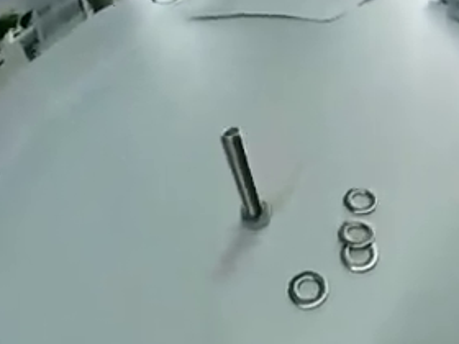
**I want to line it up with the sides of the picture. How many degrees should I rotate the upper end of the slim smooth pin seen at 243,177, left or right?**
turn it right by 17 deg

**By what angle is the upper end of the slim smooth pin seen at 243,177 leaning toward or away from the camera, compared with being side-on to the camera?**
toward by 44 deg

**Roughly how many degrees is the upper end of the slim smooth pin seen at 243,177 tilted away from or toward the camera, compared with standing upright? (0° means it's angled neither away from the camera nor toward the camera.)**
away by 1 deg

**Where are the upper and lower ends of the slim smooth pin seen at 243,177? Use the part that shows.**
228,128 and 259,226

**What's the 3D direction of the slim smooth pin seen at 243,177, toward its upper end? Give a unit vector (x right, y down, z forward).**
x=-0.26, y=-0.71, z=-0.66

